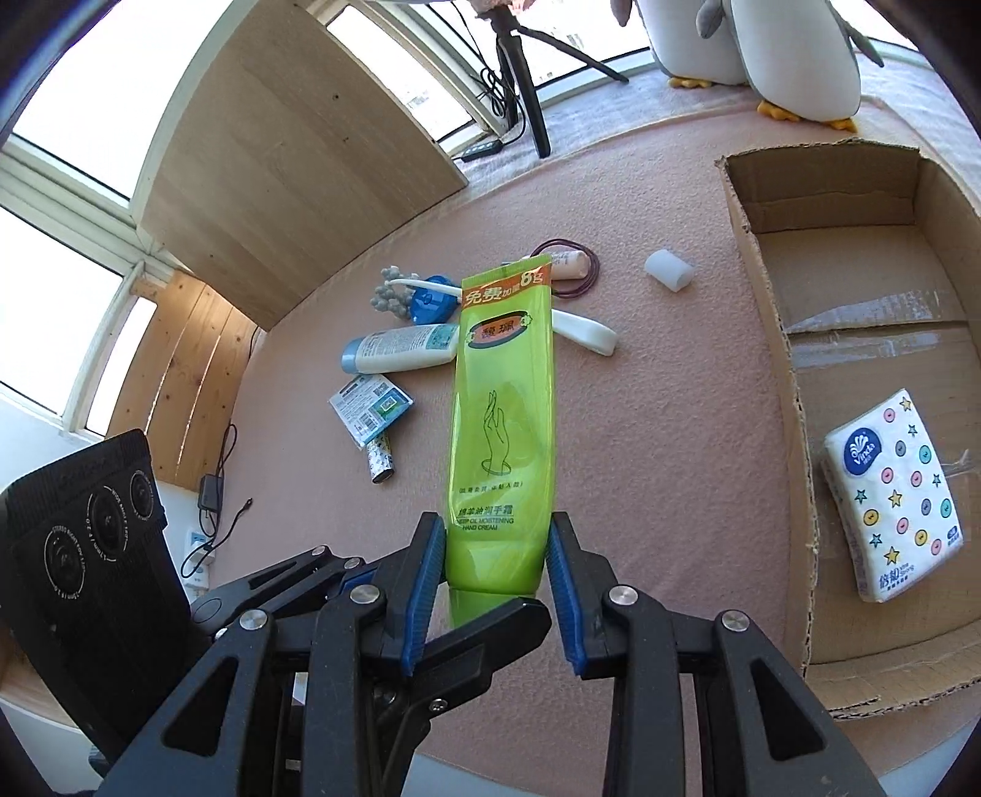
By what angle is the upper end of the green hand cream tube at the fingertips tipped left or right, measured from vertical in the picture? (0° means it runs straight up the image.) 3° right
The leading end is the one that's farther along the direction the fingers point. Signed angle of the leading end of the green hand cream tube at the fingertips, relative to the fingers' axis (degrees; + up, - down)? 58
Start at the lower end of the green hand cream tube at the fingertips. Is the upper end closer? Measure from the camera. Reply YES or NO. NO
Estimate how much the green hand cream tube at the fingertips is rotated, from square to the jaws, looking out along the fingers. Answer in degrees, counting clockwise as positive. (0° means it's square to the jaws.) 3
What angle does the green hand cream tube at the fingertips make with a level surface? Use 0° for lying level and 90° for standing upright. 3°
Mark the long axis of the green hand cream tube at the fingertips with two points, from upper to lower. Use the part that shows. (509, 248) and (491, 629)
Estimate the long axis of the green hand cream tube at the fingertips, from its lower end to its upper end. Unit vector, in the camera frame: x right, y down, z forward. [0.05, -0.93, 0.37]
